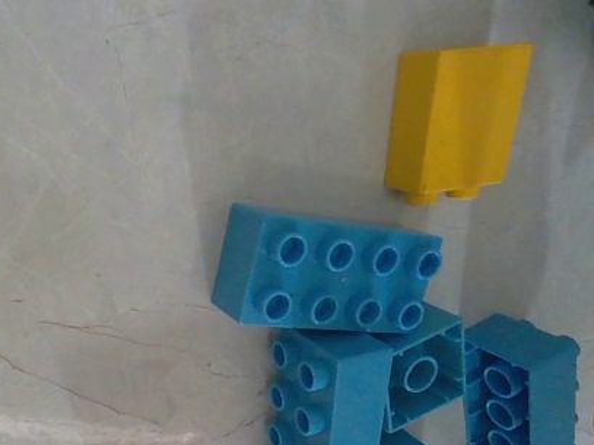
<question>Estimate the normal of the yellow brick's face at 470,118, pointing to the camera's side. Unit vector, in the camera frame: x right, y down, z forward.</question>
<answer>(0.52, 0.22, -0.83)</answer>
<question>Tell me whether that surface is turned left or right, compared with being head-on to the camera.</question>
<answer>Right.</answer>
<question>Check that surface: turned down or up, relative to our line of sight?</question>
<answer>Down.</answer>
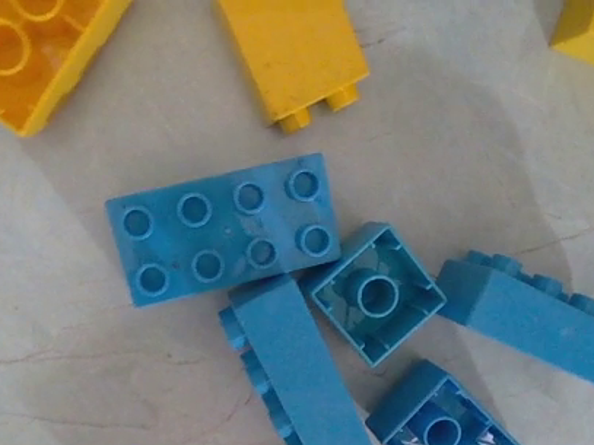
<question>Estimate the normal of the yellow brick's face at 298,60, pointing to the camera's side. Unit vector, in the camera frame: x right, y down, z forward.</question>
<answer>(0.18, 0.05, -0.98)</answer>
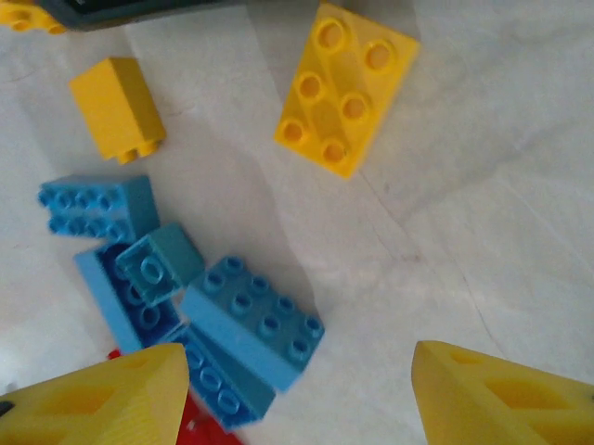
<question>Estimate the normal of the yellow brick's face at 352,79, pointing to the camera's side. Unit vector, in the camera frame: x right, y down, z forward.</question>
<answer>(-0.39, 0.35, -0.85)</answer>
